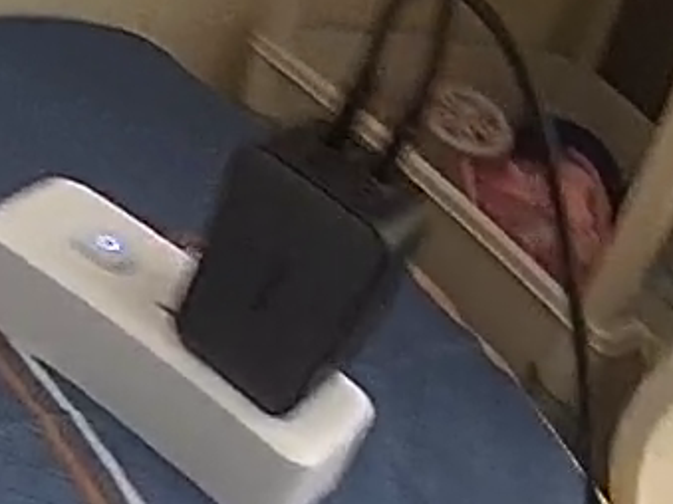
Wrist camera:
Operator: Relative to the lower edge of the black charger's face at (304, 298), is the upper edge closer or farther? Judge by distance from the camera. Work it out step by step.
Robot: Normal (right, down, forward): [-0.34, 0.35, -0.87]
Result: closer
